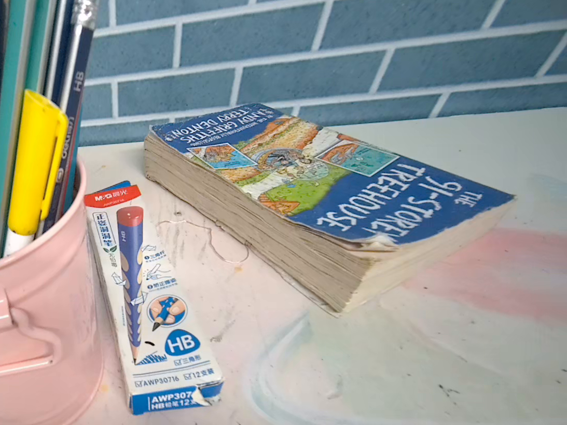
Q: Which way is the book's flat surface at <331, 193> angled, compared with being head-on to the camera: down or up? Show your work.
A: Normal (right, down, forward): x=0.27, y=-0.84, z=-0.47
Result: Up.
